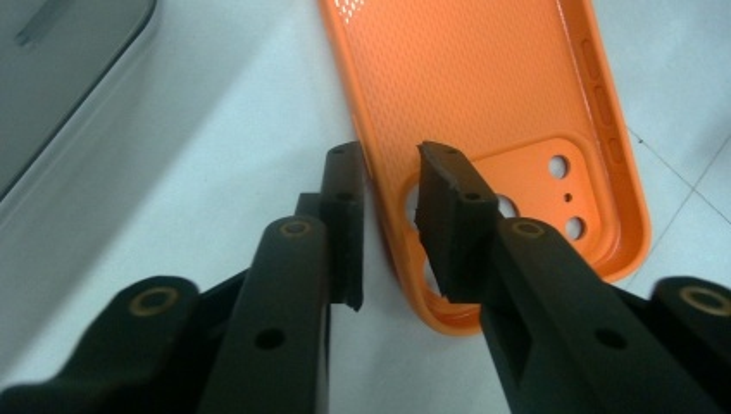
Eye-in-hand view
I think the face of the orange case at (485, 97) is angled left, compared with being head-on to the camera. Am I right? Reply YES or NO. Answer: NO
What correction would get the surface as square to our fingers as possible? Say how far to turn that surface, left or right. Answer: turn it left by 8°
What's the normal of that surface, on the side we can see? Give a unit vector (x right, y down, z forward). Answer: (0.14, 0.03, -0.99)
